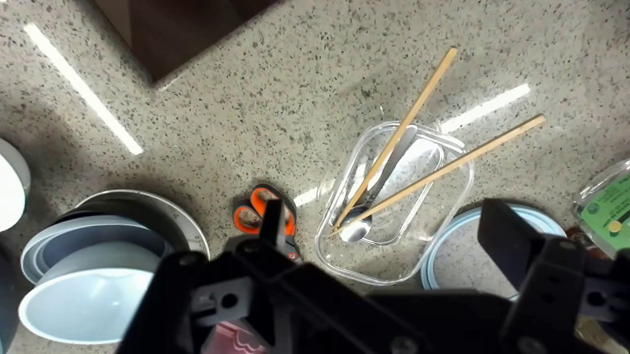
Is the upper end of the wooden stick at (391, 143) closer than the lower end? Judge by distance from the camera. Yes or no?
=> Yes.
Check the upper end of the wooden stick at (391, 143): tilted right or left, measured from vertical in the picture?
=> Right.
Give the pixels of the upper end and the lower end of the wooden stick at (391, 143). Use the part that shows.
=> (456, 48) and (333, 229)
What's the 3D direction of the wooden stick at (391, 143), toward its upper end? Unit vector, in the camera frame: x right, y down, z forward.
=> x=0.37, y=-0.69, z=-0.63
